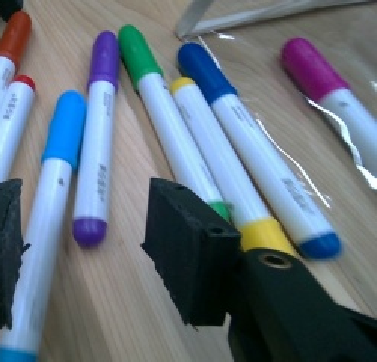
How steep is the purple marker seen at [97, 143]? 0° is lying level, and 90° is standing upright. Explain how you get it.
Ends: upper [108, 32]; lower [86, 246]
Axis, lower to upper (right, down, forward): (-0.05, -0.86, 0.51)
Up: (0.34, -0.50, -0.80)
Result: 0°
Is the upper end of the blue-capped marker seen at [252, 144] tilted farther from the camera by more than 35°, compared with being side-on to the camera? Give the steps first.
Ends: upper [185, 43]; lower [326, 258]
Axis, lower to upper (right, down, forward): (-0.40, -0.85, 0.34)
Result: no
